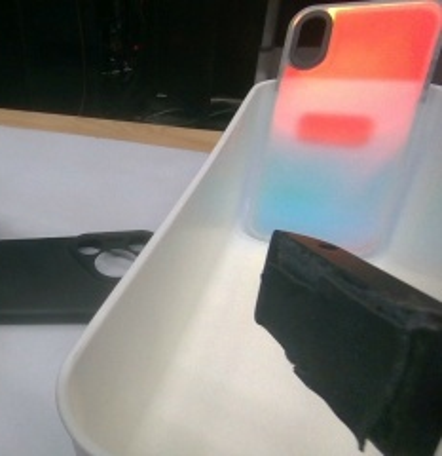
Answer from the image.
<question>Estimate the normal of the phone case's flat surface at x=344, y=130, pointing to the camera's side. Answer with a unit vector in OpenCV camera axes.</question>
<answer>[-0.06, 0.25, -0.97]</answer>
